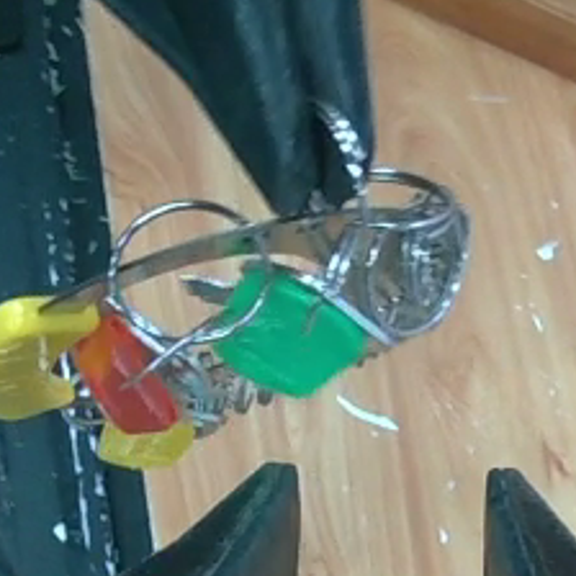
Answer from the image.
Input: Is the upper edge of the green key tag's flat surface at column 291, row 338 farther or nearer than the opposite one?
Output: Nearer
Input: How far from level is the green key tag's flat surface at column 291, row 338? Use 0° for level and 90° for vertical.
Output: 51 degrees
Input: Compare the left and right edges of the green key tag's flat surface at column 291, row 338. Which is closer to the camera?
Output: Right
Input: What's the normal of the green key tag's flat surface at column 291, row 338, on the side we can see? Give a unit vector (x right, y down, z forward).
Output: [-0.13, 0.52, -0.85]
